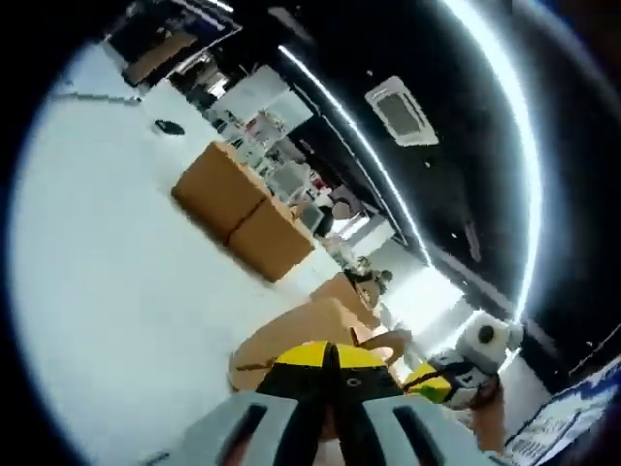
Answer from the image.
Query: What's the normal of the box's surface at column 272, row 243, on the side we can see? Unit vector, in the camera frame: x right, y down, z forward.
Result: x=0.21, y=0.41, z=-0.89
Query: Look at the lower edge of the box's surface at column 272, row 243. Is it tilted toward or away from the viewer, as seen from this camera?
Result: Away
